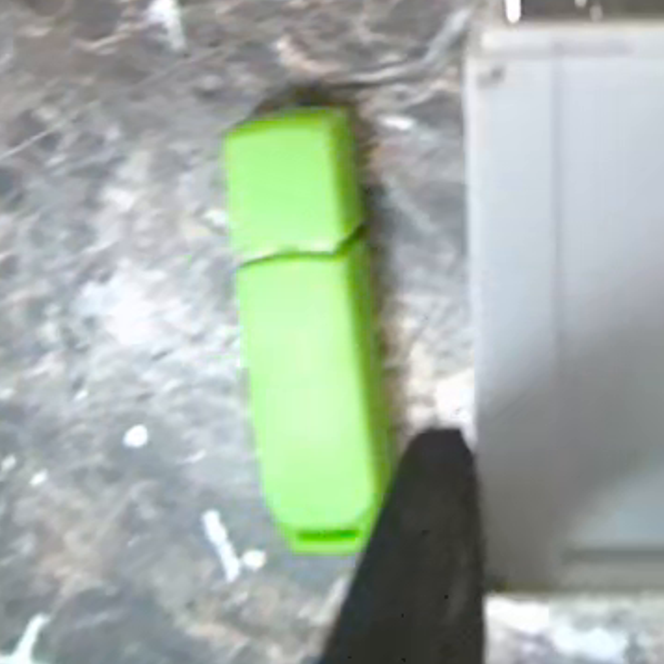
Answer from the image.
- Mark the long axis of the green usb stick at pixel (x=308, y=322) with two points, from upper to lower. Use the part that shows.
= (x=286, y=110) and (x=333, y=557)
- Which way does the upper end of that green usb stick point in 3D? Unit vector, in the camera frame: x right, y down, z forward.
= x=-0.15, y=-0.93, z=-0.32
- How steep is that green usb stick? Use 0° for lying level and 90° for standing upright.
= 1 degree.
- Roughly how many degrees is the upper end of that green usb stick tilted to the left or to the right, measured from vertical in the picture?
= 6 degrees to the left.
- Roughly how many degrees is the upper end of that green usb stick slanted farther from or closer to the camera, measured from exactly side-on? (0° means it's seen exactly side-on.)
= 19 degrees closer to the camera.
